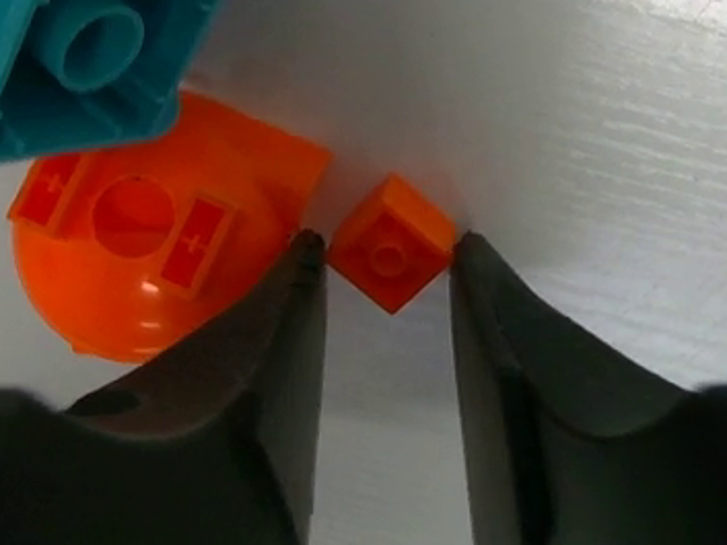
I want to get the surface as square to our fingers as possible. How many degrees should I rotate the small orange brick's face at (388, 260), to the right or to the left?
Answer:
Turn it to the right by 6 deg.
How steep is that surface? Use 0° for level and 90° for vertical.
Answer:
0 deg.
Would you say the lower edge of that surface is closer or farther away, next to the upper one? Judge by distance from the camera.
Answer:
Farther away.
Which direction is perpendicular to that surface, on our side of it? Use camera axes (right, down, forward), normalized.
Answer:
x=-0.13, y=0.50, z=-0.86
